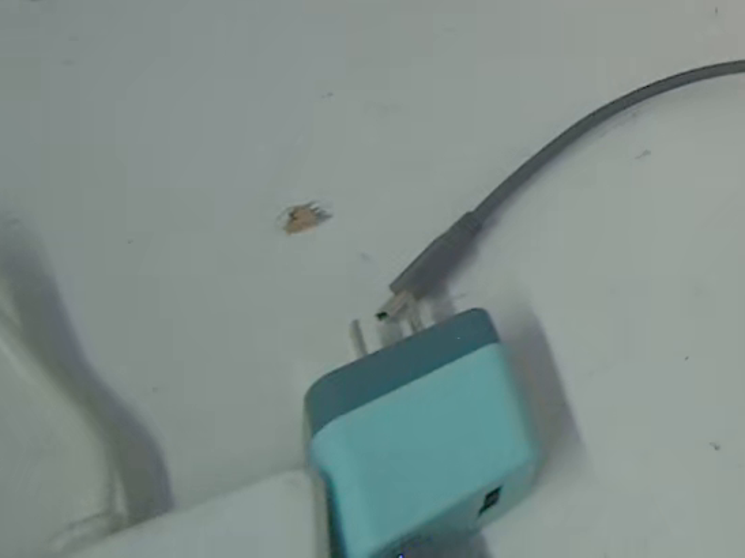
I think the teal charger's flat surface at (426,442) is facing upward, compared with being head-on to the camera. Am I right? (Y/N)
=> Y
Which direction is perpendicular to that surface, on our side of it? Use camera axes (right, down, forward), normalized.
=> (-0.02, -0.48, -0.88)
